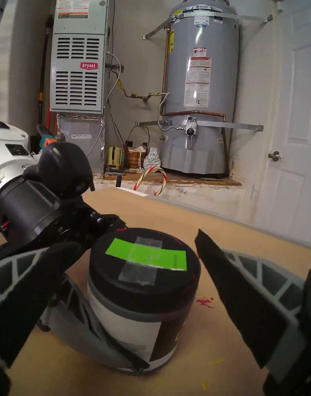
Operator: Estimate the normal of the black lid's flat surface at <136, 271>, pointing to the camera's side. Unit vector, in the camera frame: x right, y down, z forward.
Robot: x=0.09, y=-0.91, z=-0.41
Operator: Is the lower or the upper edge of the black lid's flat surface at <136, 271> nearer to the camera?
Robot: lower
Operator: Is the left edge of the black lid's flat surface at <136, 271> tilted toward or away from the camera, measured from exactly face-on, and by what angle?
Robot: 4 degrees toward
